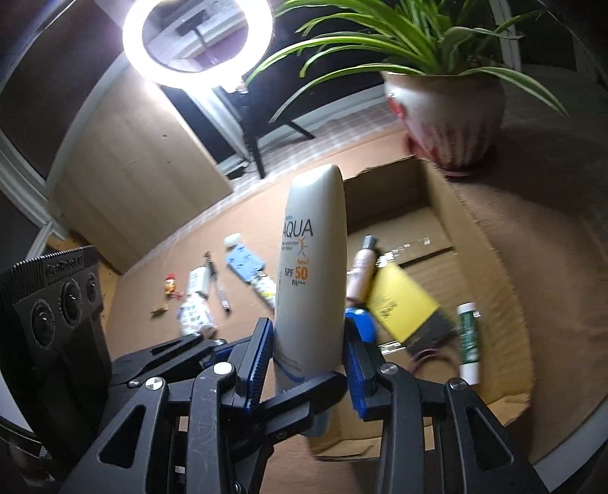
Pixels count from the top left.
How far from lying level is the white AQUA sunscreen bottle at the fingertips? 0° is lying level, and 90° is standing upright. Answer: 24 degrees
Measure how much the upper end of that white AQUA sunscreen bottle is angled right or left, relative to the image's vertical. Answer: Right by 4 degrees
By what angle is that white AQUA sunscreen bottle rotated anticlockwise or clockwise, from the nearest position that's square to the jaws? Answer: Clockwise by 4 degrees
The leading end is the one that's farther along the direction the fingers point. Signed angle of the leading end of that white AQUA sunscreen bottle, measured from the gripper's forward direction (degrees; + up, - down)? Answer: 71
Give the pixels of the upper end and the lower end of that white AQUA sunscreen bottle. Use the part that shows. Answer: (317,163) and (301,397)
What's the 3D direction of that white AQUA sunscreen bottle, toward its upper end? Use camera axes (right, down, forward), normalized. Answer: (0.07, -0.99, 0.14)
